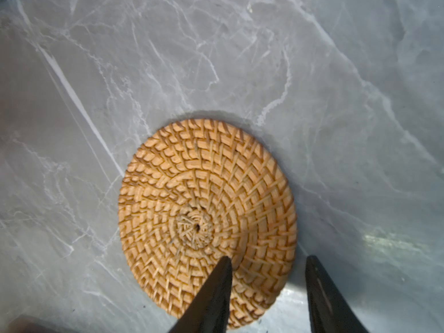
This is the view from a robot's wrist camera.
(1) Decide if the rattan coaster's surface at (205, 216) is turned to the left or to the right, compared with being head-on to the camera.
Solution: Left.
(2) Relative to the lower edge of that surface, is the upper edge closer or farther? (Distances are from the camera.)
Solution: Closer.
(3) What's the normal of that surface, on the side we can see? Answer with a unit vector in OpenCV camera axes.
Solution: [-0.43, 0.07, -0.90]
